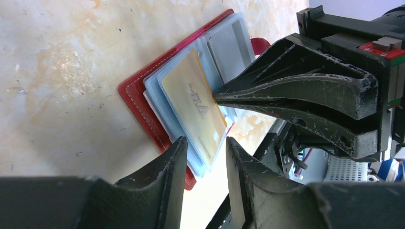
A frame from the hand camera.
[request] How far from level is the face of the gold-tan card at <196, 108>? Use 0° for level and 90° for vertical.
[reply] 5 degrees
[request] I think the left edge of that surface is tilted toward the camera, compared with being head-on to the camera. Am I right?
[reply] yes
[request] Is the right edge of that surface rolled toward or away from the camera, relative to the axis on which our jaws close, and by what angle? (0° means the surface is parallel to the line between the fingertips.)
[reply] away from the camera by 55 degrees
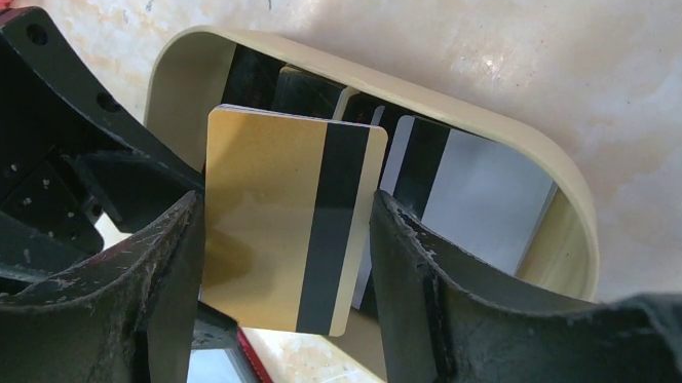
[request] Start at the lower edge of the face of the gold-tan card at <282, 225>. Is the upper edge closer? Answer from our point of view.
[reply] yes
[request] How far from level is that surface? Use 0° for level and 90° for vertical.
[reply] 36 degrees
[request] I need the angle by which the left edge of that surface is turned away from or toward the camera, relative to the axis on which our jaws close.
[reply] 0 degrees
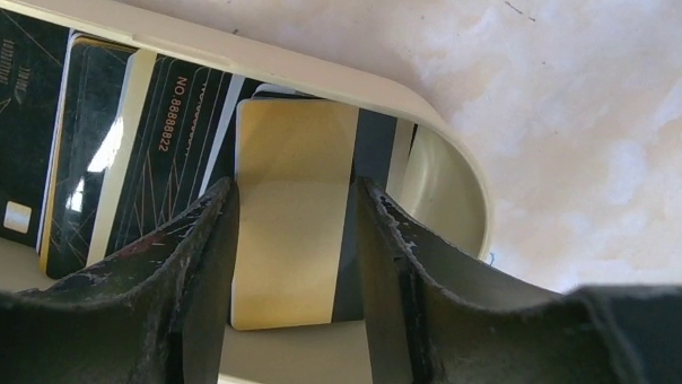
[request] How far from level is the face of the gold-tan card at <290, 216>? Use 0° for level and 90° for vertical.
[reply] 7 degrees
